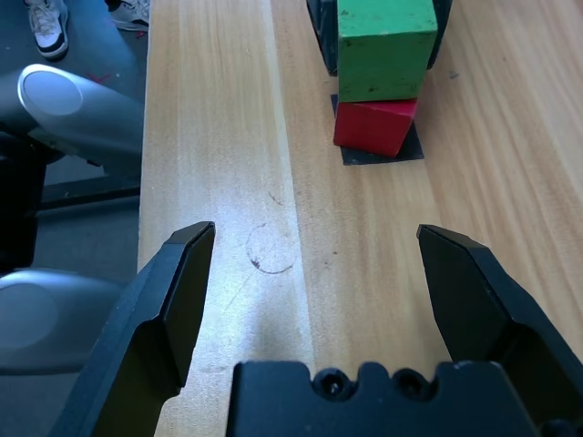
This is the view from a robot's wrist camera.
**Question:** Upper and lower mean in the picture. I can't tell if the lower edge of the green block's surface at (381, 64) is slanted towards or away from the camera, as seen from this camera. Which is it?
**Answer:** Away.

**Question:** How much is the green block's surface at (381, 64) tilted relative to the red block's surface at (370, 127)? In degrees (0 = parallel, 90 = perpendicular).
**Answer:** 12°.

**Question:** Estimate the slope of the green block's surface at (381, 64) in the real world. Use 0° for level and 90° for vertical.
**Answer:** 85°.

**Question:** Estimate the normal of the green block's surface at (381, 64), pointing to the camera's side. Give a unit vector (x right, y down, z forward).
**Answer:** [-0.01, 0.89, -0.45]

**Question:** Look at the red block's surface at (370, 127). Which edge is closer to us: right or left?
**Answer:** Right.

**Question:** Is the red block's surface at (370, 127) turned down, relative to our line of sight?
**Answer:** Yes.

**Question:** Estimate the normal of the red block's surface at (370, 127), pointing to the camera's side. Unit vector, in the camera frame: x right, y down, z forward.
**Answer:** [-0.22, 0.87, -0.43]

